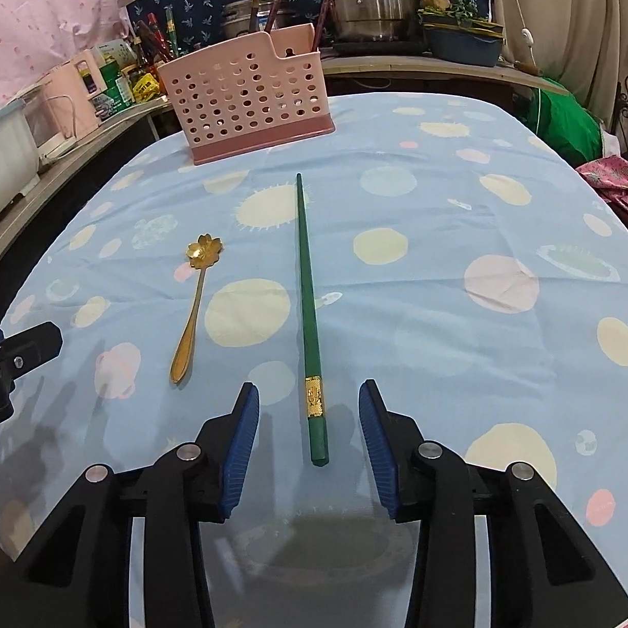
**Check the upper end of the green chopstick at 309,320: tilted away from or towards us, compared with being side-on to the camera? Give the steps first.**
Ends: upper 298,173; lower 320,466
Axis, lower to upper (right, down, forward): [-0.07, -0.78, 0.63]
Result: Away from us

